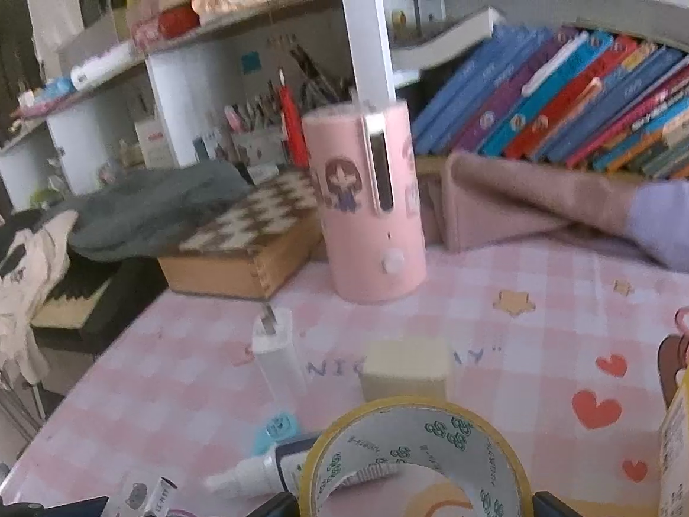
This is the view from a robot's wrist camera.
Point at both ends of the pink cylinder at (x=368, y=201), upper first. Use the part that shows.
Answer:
(x=356, y=101) and (x=381, y=301)
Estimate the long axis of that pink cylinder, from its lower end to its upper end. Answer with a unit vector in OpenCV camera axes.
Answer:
(-0.16, -0.87, -0.46)
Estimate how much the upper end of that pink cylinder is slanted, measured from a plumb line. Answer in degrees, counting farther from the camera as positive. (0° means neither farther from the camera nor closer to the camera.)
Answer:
1
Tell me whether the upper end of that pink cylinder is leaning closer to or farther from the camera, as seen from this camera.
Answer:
Closer to the camera.
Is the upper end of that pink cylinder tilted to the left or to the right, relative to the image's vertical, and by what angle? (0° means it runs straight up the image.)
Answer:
To the left by 7 degrees.
